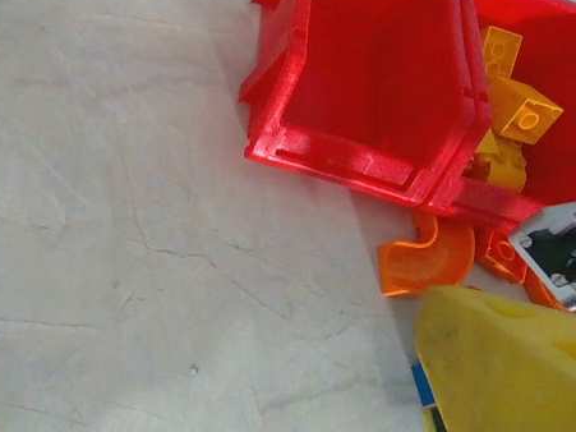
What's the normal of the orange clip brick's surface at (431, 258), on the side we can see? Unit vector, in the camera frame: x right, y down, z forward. x=0.31, y=-0.35, z=-0.89
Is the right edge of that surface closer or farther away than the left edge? Farther away.
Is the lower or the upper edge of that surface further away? The upper edge.
